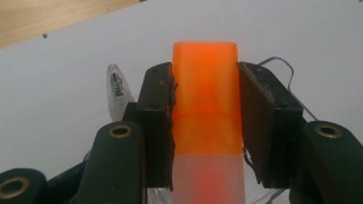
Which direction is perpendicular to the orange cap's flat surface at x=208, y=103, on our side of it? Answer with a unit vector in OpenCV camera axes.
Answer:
[0.04, -0.28, -0.96]
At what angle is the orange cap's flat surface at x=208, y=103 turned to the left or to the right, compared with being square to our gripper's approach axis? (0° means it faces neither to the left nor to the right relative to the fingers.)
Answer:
1 degree right
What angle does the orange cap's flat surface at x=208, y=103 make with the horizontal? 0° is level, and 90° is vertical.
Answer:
16 degrees
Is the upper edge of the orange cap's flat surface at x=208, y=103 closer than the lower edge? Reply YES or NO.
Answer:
NO
